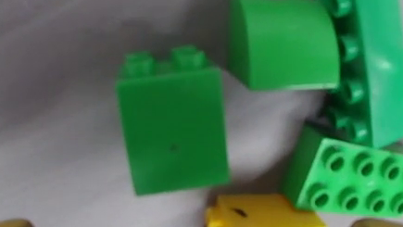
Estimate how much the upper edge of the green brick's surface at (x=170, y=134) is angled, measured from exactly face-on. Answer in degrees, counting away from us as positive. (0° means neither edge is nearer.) -20
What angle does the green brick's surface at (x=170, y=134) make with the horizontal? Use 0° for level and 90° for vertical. 1°.
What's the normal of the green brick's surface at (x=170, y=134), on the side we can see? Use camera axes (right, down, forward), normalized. [0.14, 0.28, -0.95]
